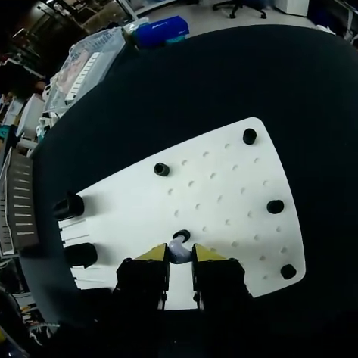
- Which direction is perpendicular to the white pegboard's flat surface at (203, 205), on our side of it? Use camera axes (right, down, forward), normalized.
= x=-0.31, y=-0.13, z=-0.94
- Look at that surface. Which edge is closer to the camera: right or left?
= the right edge
